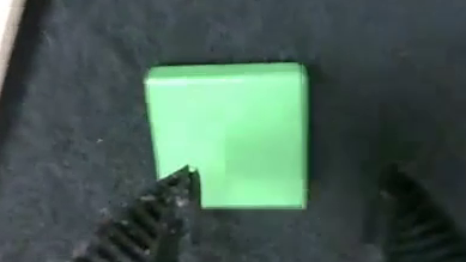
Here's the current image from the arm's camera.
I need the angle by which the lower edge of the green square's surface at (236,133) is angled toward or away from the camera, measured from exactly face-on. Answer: 29 deg away from the camera
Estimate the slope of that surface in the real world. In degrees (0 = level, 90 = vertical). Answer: 3 deg
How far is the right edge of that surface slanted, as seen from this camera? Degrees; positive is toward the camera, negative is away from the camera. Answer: 4
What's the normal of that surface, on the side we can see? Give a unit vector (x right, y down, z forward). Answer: [-0.07, 0.47, -0.88]
